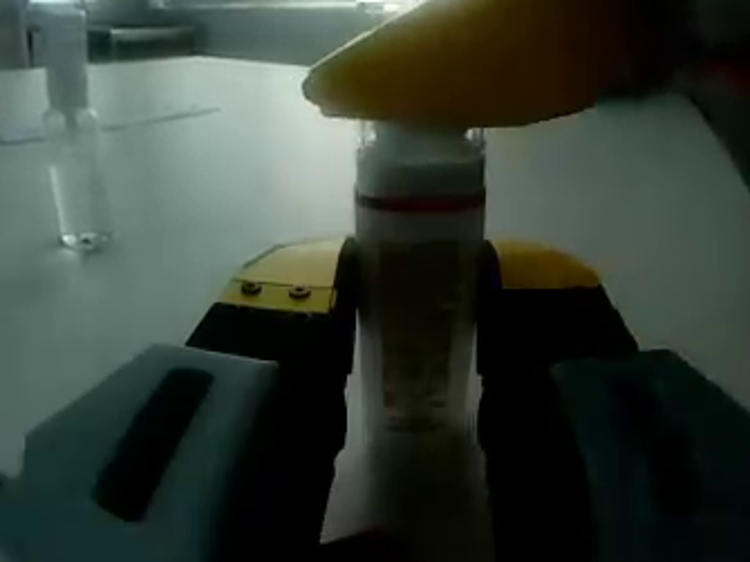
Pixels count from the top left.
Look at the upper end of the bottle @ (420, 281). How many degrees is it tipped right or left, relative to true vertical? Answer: 2° left
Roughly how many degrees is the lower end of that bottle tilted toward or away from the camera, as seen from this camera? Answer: 29° away
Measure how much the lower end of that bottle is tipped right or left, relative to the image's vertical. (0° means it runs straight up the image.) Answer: 0°
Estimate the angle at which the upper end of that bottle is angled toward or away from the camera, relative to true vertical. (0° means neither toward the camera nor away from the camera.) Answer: 7° away
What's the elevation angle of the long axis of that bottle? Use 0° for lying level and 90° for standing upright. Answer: 83°
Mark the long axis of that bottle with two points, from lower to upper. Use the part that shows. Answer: (419, 436) and (419, 123)
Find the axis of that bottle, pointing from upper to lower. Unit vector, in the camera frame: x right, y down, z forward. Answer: x=0.02, y=0.90, z=0.43
